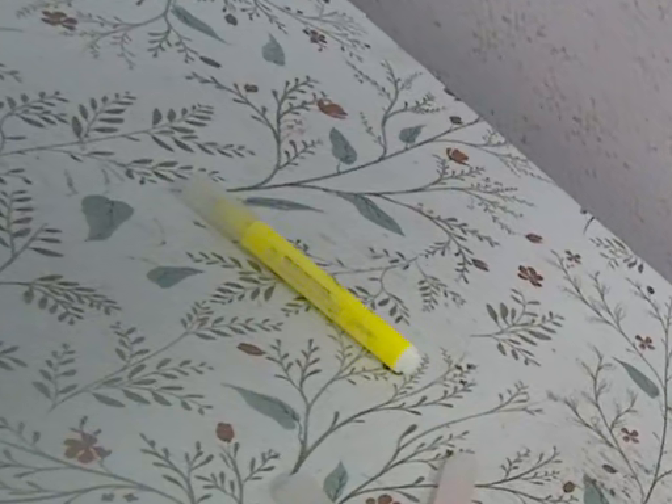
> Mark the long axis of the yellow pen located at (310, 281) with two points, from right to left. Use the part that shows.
(417, 368) and (187, 182)
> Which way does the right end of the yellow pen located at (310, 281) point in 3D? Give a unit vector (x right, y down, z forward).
(0.68, 0.55, -0.49)
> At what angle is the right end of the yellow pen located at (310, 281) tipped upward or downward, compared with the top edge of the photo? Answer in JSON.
{"direction": "down", "degrees": 39}
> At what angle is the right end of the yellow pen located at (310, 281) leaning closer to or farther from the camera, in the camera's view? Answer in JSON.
{"direction": "closer", "degrees": 30}
